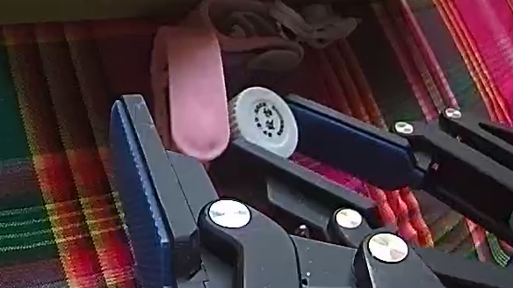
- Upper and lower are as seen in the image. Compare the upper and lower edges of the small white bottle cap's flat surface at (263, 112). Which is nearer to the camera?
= Lower.
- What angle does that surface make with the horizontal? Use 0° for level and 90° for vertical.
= 3 degrees.
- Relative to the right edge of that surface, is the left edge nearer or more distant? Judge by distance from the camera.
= Nearer.
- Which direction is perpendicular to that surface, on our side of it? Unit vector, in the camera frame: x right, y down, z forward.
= [0.61, -0.38, -0.70]
